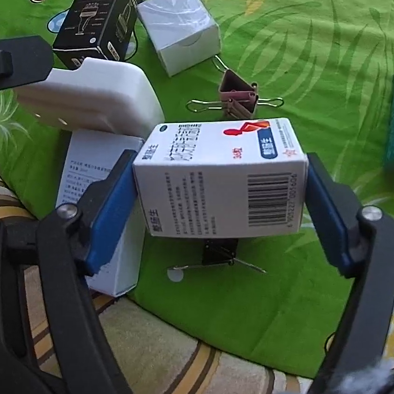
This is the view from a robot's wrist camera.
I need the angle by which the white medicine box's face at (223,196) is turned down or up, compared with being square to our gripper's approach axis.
up by 1°
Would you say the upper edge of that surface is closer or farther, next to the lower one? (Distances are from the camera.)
closer
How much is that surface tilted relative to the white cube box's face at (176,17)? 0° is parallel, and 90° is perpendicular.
41°
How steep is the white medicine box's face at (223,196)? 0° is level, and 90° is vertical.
43°
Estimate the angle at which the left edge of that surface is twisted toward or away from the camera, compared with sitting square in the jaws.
away from the camera by 3°
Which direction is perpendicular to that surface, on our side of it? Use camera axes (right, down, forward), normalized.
x=-0.13, y=0.60, z=-0.79
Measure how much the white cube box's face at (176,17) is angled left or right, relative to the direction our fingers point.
left by 5°
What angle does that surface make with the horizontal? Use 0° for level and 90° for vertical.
2°
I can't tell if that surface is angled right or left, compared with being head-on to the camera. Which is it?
left
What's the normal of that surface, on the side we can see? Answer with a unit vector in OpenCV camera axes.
x=-0.14, y=-0.06, z=-0.99
